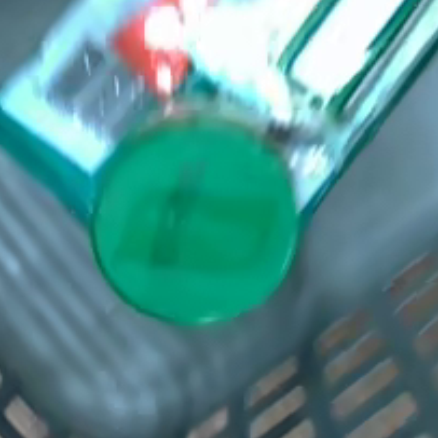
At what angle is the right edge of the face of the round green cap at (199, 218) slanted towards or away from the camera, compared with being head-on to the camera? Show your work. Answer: Normal (right, down, forward): x=-0.03, y=0.29, z=-0.96
Result: 3 degrees towards
